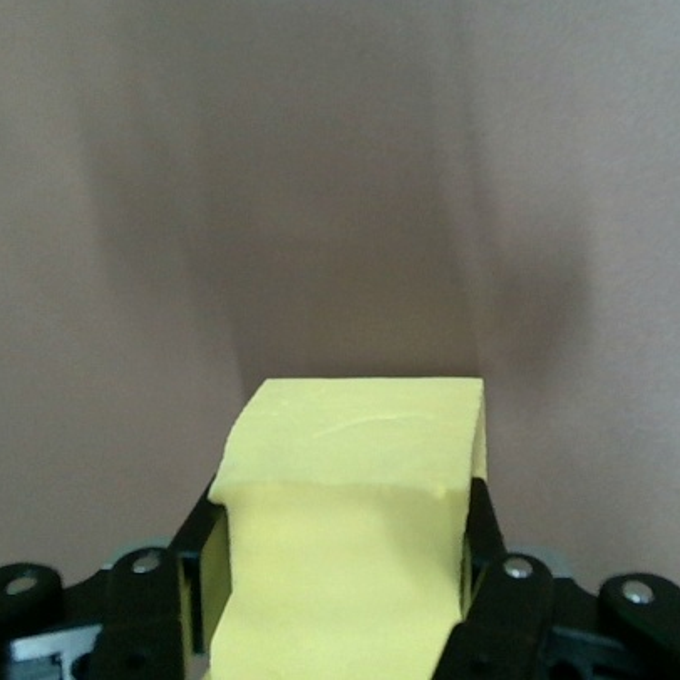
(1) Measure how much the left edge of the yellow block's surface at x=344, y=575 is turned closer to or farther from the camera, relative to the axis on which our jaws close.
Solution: 6 degrees farther.
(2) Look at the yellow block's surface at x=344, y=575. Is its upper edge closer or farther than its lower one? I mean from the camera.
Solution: Closer.
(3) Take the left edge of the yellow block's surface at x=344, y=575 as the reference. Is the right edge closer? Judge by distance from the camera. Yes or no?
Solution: Yes.
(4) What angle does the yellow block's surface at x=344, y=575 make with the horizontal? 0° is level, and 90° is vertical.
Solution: 9 degrees.
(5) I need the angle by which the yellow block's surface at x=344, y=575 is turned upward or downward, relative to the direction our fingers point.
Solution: 3 degrees down.
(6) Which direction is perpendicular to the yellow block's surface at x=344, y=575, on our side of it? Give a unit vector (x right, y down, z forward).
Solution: [-0.18, 0.23, -0.96]
